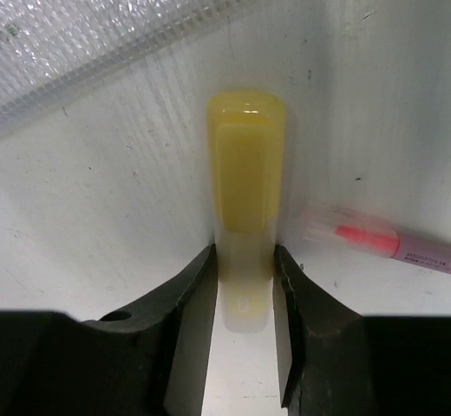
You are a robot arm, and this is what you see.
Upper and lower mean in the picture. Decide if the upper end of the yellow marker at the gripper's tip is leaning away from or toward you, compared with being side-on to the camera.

toward

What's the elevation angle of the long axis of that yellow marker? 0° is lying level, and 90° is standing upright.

2°

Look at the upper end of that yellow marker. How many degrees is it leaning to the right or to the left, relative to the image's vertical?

1° left

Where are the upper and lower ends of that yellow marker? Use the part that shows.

(x=243, y=90) and (x=246, y=331)

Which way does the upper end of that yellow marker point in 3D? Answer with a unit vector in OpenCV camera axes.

[-0.04, -0.79, -0.61]

